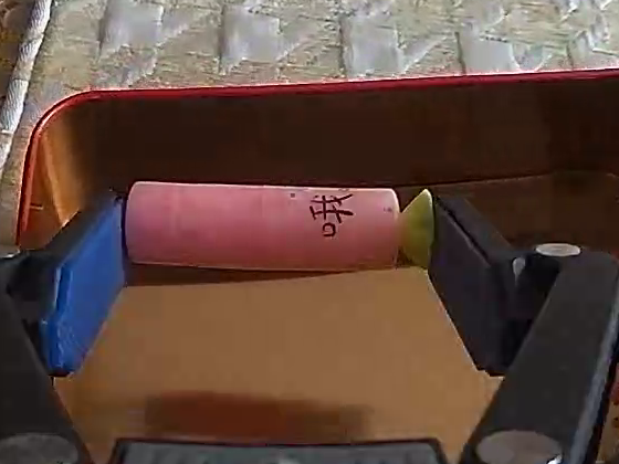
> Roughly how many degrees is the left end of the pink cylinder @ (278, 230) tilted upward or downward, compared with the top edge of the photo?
4° upward
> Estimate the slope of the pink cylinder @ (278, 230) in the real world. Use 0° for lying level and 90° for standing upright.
0°
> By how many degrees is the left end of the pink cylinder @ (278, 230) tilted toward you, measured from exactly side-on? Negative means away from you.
1
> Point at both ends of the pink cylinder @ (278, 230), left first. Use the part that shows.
(124, 218) and (432, 237)
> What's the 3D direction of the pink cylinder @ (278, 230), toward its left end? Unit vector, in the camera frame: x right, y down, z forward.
(-1.00, -0.06, -0.05)
